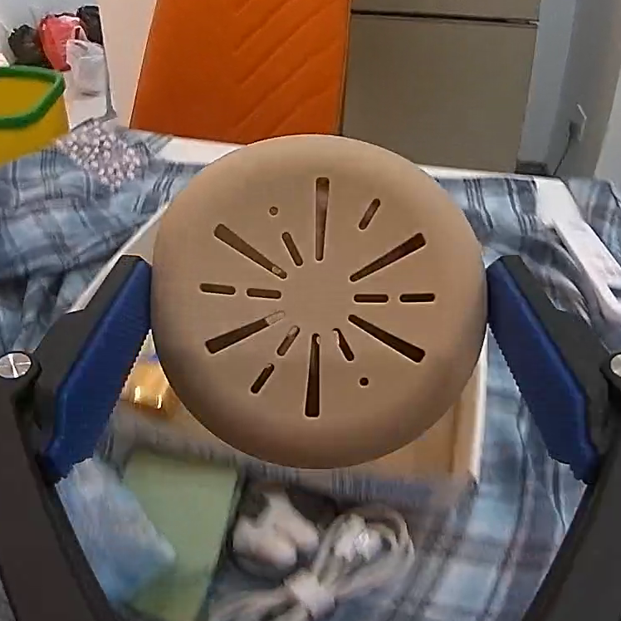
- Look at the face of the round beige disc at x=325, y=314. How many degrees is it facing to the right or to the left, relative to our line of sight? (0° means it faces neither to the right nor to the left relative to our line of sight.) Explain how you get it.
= Normal (right, down, forward): (-0.04, -0.10, -0.99)
Result: 1 deg to the left
